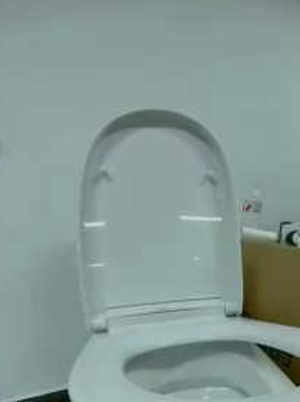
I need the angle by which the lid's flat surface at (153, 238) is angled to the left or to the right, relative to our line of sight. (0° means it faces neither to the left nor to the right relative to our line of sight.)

7° right

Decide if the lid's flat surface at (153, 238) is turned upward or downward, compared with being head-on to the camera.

Up

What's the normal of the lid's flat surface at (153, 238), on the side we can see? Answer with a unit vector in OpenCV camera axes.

x=0.11, y=-0.33, z=-0.94

